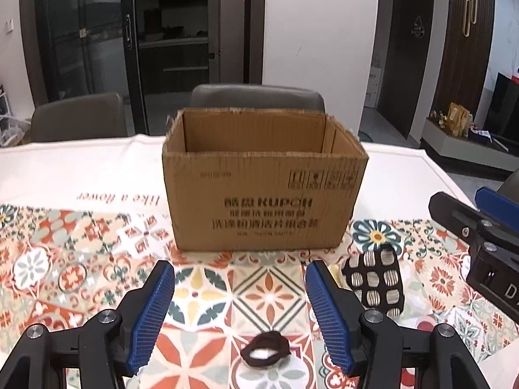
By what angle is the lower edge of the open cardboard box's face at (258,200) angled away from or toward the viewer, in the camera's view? 39° away
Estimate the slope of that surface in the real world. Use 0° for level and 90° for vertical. 90°
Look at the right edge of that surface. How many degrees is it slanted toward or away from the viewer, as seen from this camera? 6° away
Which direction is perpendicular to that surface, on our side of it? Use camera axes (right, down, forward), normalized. x=0.08, y=0.61, z=-0.79
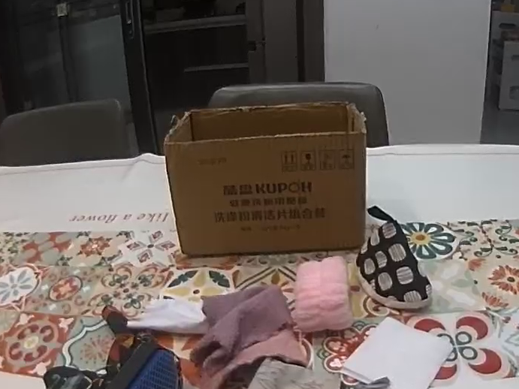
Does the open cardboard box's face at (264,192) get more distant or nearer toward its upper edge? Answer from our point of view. nearer
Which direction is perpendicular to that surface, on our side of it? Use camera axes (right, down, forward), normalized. x=-0.08, y=0.44, z=-0.89
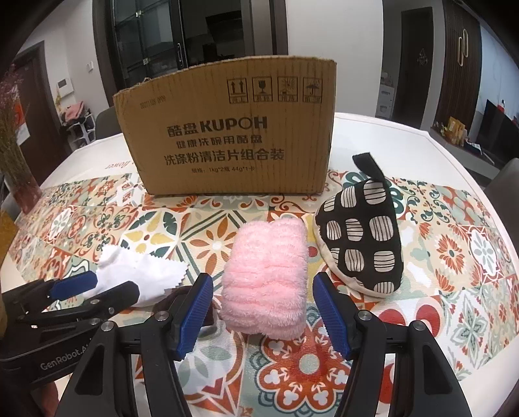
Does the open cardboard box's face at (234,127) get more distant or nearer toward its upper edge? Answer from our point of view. nearer
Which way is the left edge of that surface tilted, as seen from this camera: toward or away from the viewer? away
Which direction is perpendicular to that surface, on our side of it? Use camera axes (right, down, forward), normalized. x=-0.09, y=0.70, z=-0.71
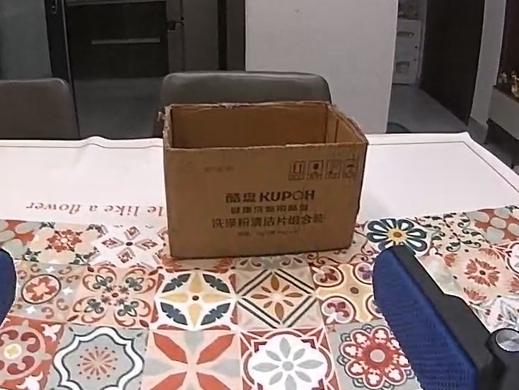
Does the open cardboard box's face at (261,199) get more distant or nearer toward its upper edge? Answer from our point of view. nearer
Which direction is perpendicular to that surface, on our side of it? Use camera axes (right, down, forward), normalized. x=0.14, y=0.52, z=-0.85
